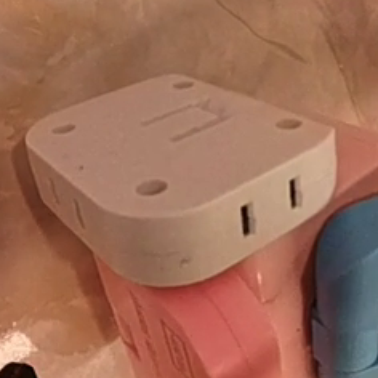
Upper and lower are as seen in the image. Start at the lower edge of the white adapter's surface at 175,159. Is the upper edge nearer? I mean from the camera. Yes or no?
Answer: no
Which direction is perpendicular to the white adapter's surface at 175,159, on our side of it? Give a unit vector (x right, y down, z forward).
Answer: [-0.15, -0.82, -0.55]
